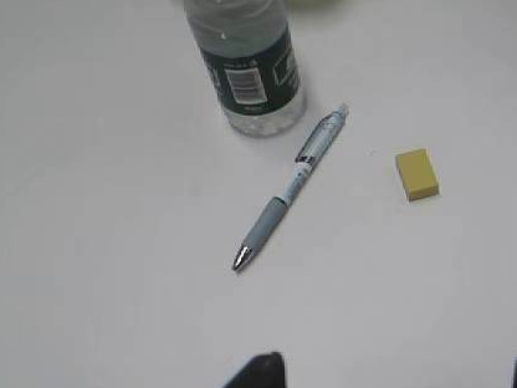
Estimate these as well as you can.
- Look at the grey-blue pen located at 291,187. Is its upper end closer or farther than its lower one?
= farther
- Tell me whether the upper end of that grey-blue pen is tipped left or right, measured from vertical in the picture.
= right
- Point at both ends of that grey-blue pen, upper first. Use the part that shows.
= 344,103 and 236,272
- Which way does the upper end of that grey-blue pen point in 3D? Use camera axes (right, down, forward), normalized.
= x=0.50, y=-0.75, z=0.44
